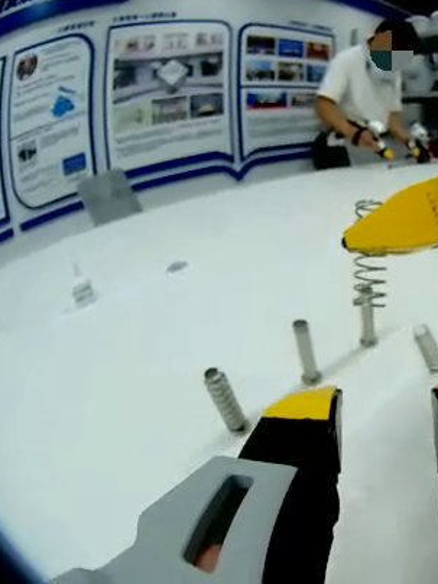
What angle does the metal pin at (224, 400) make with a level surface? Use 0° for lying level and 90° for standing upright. 89 degrees
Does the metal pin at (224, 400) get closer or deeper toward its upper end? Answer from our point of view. closer
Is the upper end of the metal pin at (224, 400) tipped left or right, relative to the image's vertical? left
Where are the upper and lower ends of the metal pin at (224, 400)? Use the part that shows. (209, 368) and (241, 431)
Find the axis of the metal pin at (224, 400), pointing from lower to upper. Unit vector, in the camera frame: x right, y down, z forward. (-0.23, -0.87, -0.43)
